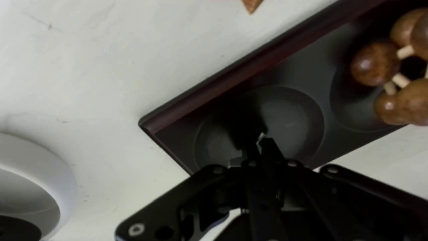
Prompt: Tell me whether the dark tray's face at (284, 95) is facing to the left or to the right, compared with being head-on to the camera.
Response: right

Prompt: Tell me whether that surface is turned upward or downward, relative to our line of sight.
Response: down

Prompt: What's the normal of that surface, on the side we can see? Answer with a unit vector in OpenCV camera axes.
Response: x=0.16, y=0.57, z=-0.80

